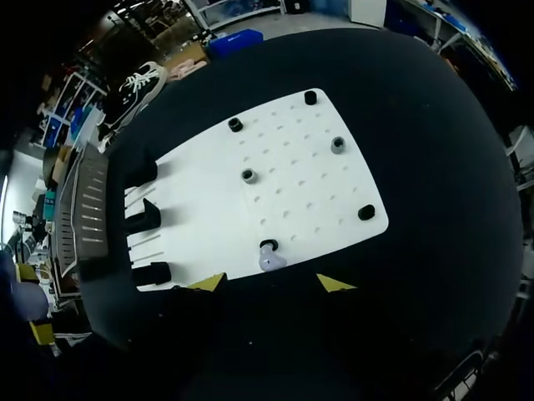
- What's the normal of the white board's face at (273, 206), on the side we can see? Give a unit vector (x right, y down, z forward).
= x=-0.25, y=-0.20, z=-0.95
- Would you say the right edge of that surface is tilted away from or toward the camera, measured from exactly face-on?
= toward
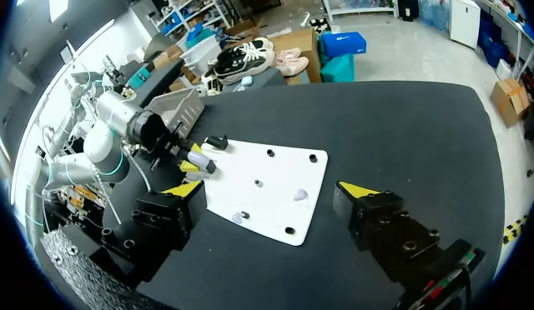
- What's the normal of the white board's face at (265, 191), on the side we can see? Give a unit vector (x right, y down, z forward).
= x=-0.40, y=-0.49, z=-0.78
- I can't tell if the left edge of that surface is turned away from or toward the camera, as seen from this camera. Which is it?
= away
